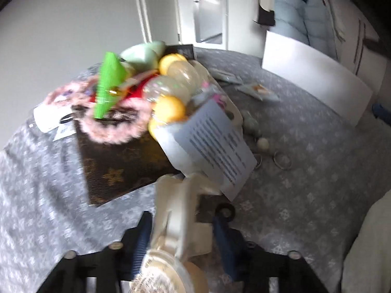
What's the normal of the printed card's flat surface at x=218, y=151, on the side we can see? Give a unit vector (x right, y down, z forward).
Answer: x=0.49, y=-0.07, z=-0.87
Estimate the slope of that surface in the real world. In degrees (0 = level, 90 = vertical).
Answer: 47 deg
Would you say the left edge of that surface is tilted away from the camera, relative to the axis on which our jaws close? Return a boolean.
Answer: false
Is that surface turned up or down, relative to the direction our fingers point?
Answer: up
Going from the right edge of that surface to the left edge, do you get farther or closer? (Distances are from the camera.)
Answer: closer
